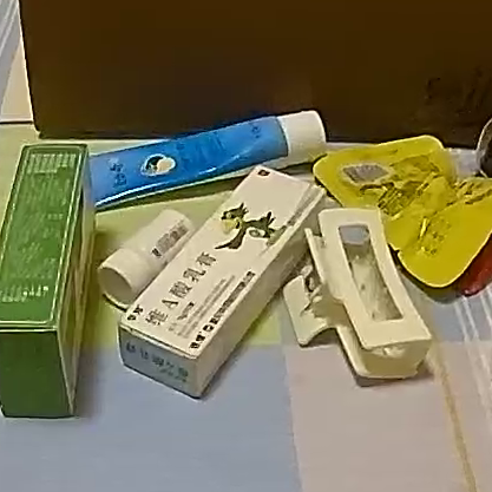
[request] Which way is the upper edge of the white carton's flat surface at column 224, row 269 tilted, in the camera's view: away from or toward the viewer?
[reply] away from the viewer
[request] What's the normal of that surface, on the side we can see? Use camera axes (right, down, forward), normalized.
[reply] [0.05, -0.73, -0.68]
